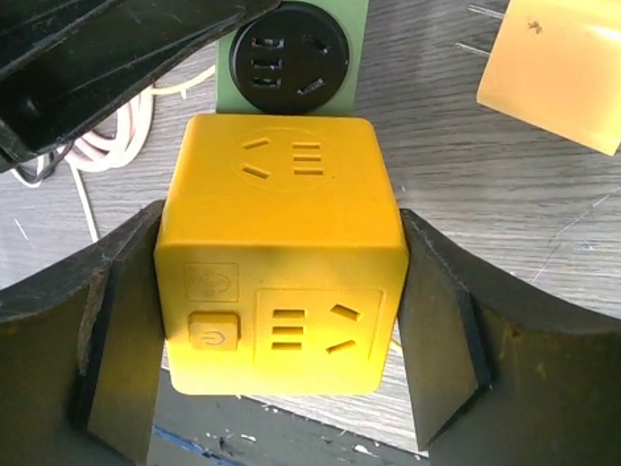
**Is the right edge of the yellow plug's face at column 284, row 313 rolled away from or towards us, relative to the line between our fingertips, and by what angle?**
4 degrees away from us

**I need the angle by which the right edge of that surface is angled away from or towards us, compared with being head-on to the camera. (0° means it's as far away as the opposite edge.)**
3 degrees away from us

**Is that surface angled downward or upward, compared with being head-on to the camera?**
downward

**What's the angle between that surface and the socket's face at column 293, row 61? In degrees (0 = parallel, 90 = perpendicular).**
3 degrees

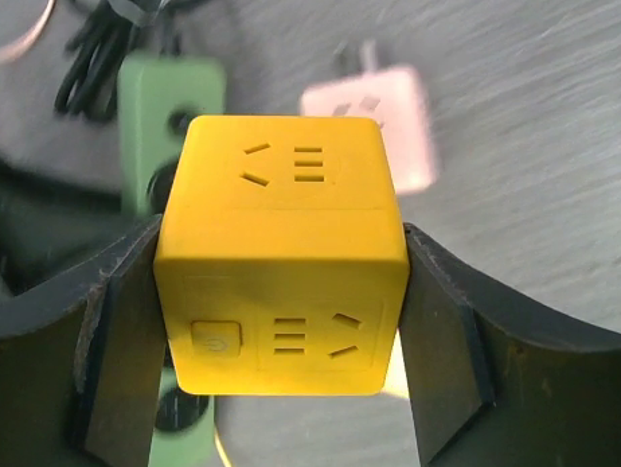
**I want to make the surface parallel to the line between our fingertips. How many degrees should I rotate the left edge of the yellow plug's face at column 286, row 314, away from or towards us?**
turn it 1 degree away from us

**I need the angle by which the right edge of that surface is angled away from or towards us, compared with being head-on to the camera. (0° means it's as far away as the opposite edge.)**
0 degrees

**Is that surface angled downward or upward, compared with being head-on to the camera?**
downward

